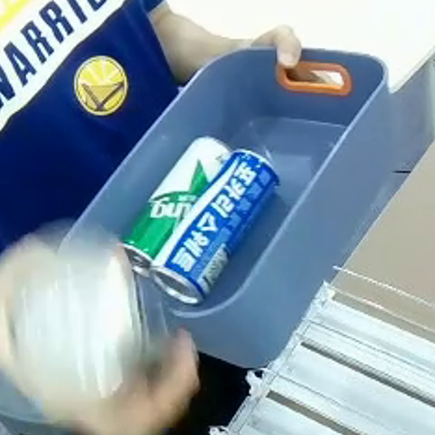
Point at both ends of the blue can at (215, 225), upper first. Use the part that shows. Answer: (265, 158) and (168, 292)
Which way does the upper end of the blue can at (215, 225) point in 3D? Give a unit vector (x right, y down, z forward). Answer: (0.55, -0.76, 0.36)
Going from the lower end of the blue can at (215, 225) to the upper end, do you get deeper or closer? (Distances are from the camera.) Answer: Deeper
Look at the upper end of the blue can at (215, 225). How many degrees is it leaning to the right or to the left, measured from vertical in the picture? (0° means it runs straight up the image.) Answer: To the right by 36 deg
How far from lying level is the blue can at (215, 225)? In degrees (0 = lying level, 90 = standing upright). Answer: 5 deg
